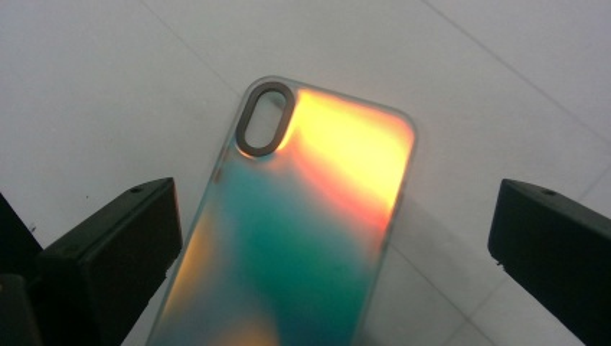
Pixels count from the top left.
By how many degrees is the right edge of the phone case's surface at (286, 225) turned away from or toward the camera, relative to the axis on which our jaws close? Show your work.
Normal (right, down, forward): (-0.07, -0.16, -0.98)
Line between the fingertips: (1.00, 0.01, 0.01)
Result: toward by 5 degrees
